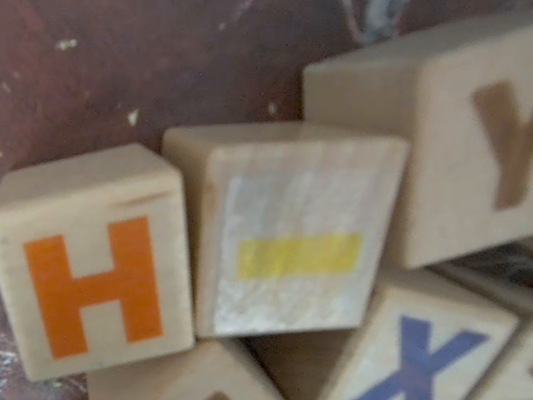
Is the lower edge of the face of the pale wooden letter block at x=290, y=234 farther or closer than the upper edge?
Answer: Farther.
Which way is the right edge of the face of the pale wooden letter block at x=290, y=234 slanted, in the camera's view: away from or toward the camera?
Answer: Away from the camera.
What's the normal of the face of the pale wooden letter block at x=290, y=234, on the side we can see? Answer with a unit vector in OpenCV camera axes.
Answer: (0.44, 0.24, -0.86)
